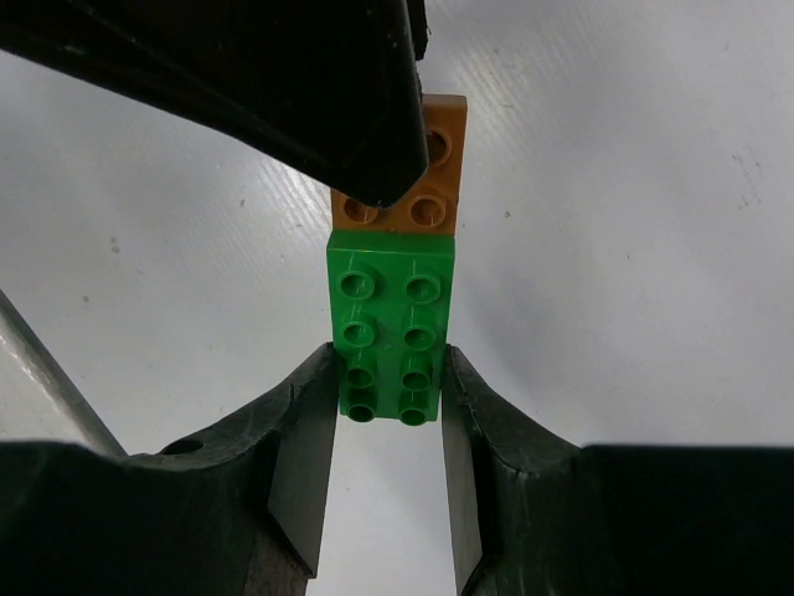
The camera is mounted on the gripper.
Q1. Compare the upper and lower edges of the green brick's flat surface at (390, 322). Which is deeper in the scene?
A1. The lower edge.

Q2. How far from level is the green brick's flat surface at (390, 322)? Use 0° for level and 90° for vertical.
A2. 24 degrees.

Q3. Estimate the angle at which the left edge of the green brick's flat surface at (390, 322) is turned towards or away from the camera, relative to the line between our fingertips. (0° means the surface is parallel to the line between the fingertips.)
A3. Away from the camera by 2 degrees.

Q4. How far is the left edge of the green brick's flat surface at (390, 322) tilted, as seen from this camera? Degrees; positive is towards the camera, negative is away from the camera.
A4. -6

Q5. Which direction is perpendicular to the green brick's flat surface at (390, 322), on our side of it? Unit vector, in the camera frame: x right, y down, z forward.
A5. (-0.07, 0.60, -0.80)

